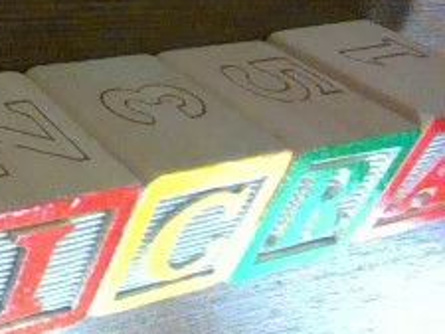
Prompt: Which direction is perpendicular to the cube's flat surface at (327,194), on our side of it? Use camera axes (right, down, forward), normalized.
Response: (0.68, 0.59, -0.44)

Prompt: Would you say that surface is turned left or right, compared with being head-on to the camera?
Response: Right

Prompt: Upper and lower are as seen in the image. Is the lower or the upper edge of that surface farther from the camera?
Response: Lower

